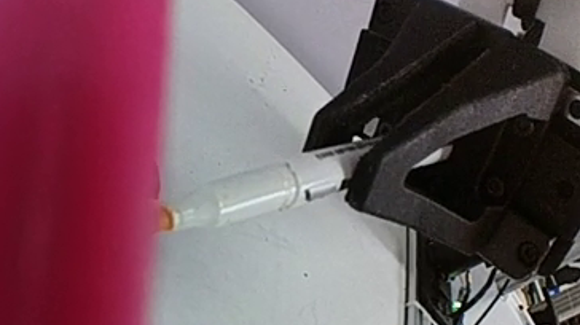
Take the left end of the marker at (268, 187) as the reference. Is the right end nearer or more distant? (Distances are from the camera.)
more distant
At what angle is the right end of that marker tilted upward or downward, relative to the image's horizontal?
up by 19 deg
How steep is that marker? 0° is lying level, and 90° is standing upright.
18 deg
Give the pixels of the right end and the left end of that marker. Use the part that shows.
(378, 150) and (158, 224)
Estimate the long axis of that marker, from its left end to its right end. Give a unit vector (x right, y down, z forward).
(0.70, -0.22, 0.68)
